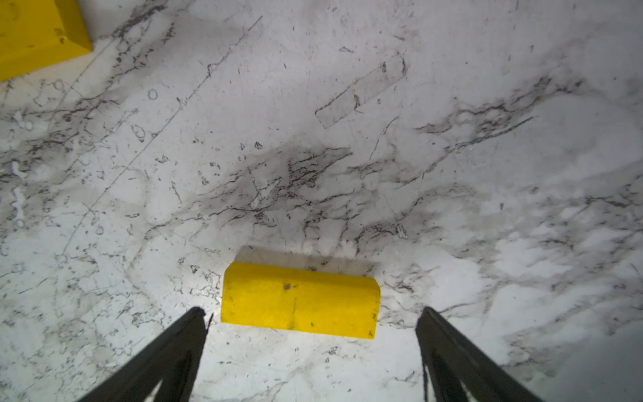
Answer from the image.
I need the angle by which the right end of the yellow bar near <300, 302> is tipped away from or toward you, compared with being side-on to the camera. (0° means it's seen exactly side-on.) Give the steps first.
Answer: Ends: right <379, 314>; left <220, 291>
Axis, left to right (right, down, forward): (0.99, 0.14, 0.05)
Result: 1 degree away.
